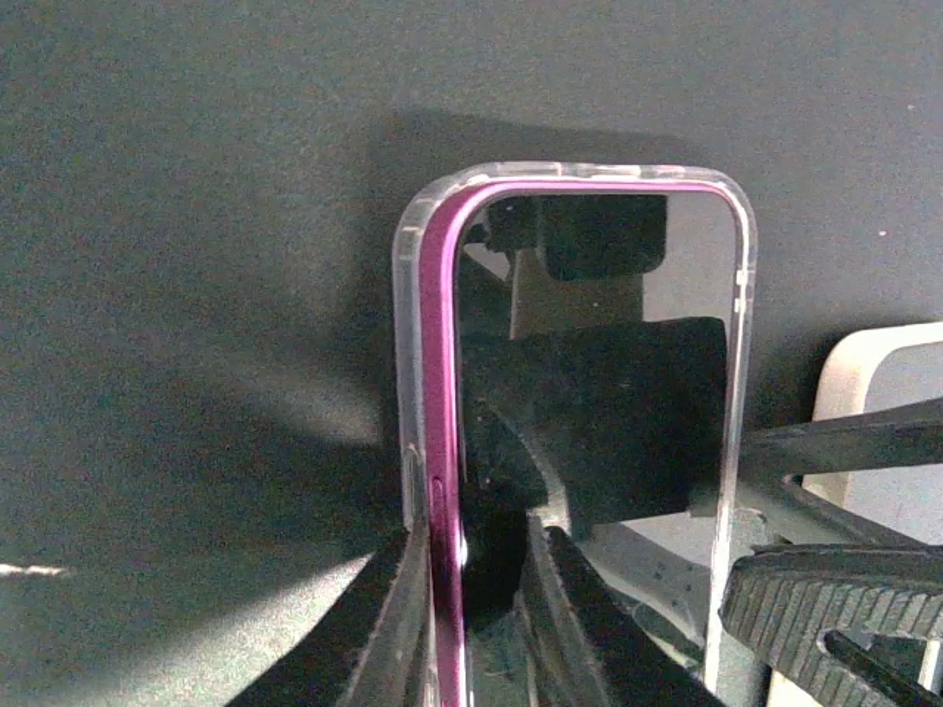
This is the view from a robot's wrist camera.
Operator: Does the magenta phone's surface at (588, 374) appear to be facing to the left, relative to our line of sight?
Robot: no
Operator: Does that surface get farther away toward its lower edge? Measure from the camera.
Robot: yes
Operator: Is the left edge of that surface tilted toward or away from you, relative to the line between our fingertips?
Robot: toward
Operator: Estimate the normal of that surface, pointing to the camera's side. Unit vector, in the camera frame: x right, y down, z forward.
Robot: [0.47, 0.18, -0.86]
